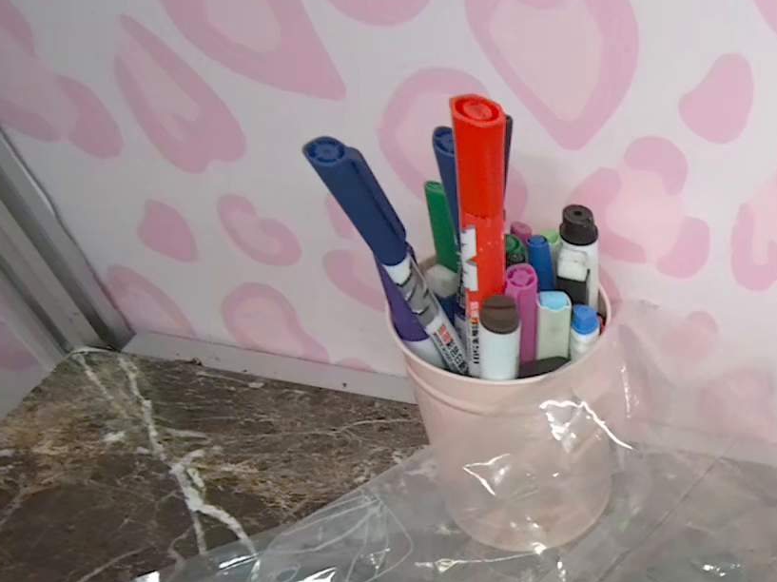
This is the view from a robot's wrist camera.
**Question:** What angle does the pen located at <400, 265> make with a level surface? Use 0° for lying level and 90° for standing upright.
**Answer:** 74 deg.

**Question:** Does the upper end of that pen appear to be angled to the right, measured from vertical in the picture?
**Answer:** No.

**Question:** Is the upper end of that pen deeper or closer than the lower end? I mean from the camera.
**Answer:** Closer.

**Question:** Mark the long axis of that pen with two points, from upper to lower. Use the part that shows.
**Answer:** <322, 136> and <465, 373>

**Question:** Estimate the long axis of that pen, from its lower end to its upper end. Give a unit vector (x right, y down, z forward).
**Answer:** x=-0.39, y=-0.66, z=-0.64

